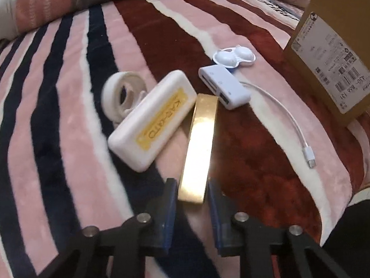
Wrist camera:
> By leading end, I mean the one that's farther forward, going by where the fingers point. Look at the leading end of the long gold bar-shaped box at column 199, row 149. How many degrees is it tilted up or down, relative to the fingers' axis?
up by 48°
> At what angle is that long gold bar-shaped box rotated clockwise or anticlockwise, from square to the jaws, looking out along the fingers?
clockwise by 14°
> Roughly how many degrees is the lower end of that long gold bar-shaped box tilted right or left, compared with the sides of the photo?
left by 11°
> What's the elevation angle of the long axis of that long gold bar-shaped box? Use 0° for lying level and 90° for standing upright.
4°
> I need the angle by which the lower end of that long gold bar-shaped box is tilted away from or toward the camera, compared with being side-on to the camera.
toward the camera by 25°
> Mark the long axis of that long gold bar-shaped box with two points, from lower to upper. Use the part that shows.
column 188, row 203 and column 209, row 94
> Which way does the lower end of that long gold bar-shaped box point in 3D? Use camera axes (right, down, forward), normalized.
x=-0.20, y=0.88, z=-0.42
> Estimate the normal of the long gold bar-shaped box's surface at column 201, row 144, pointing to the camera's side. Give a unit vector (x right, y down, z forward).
x=0.02, y=-0.43, z=-0.90
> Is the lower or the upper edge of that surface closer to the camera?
the lower edge
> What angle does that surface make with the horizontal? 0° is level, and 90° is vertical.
6°
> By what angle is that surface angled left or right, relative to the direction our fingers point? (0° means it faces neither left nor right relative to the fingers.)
right by 3°
